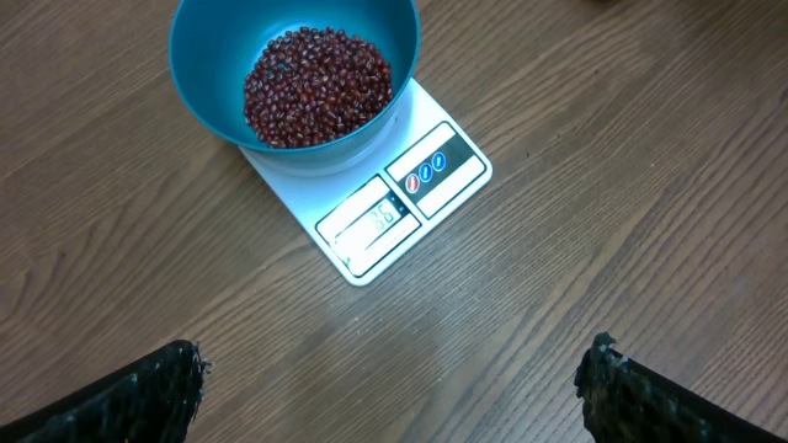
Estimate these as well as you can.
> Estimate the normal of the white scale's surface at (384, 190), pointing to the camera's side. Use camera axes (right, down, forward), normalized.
(0.05, -0.14, -0.99)
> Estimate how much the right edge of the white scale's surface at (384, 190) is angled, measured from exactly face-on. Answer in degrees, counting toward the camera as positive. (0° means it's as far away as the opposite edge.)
-2
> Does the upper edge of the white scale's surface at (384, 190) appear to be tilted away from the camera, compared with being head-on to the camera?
Yes.
